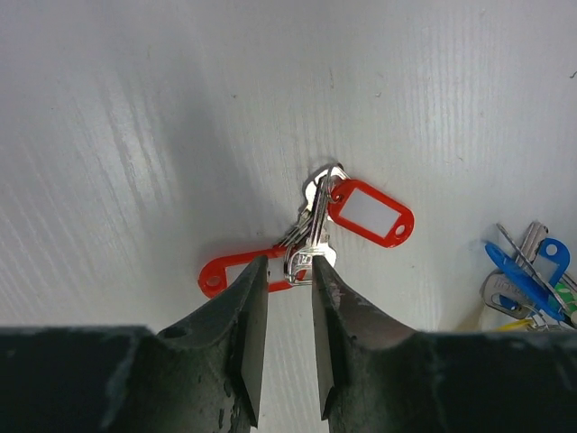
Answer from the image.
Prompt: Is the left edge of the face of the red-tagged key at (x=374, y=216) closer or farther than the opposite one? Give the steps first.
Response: Normal (right, down, forward): (0.23, 0.40, -0.89)
Result: Closer

